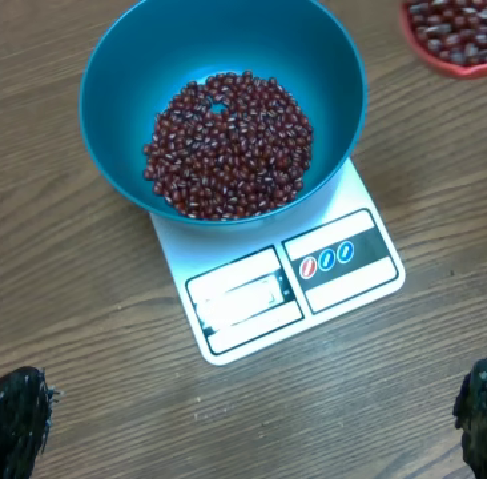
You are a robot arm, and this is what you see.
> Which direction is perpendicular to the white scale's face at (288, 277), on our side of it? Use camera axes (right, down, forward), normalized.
(-0.03, -0.18, -0.98)
